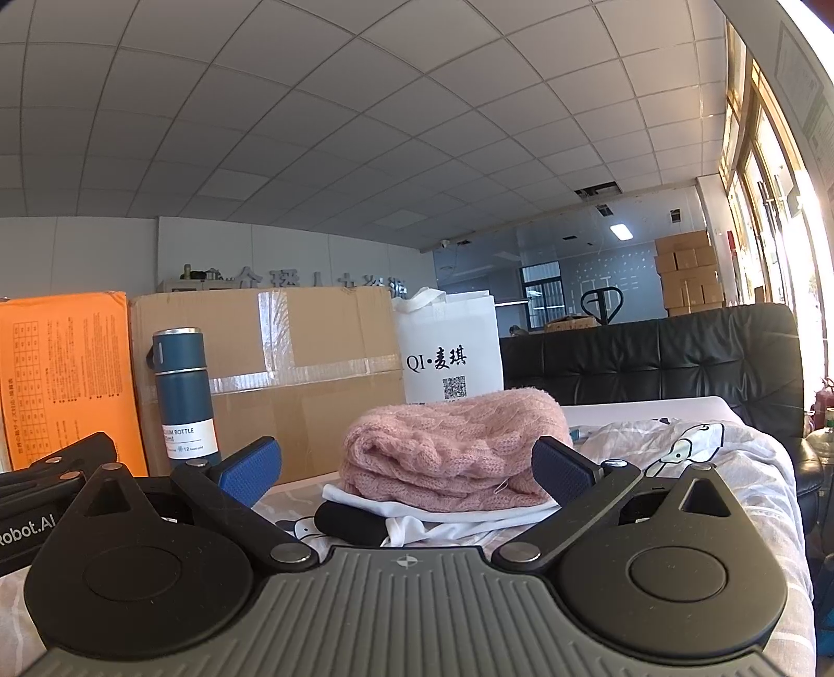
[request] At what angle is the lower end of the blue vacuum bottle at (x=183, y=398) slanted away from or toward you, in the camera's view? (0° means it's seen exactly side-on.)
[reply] 4 degrees away
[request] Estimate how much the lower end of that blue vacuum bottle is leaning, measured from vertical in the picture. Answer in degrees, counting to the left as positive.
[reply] -11
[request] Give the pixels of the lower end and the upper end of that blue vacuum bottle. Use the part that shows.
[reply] (x=199, y=467) and (x=173, y=328)
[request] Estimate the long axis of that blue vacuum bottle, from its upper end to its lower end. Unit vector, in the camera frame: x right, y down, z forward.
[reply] [0.15, 0.99, 0.02]
